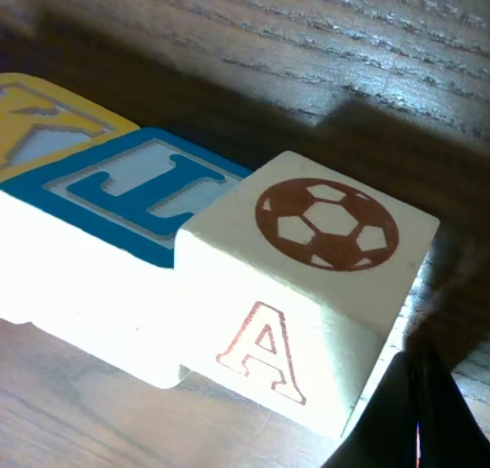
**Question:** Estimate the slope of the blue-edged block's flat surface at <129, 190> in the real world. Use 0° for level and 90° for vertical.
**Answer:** 83 degrees

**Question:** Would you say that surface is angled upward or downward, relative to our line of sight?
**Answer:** up

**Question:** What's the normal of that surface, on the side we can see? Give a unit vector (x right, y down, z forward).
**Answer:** x=0.03, y=-0.69, z=-0.73

